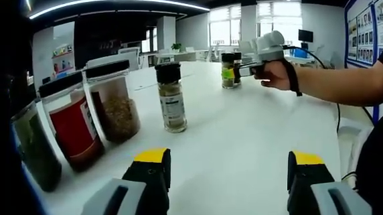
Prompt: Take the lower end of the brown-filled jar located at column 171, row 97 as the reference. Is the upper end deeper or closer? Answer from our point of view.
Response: Closer

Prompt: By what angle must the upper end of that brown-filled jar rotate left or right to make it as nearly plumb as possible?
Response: Turn it 1 deg right

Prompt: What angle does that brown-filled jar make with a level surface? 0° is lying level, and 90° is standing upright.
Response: 88 deg

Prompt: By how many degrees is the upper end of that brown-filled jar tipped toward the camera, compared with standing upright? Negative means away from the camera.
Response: -2

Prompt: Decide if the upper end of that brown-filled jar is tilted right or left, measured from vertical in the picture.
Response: Left

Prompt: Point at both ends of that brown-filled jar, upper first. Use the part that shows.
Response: column 167, row 62 and column 177, row 132

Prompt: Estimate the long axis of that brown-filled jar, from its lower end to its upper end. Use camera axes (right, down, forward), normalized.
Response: [-0.11, -0.92, -0.38]

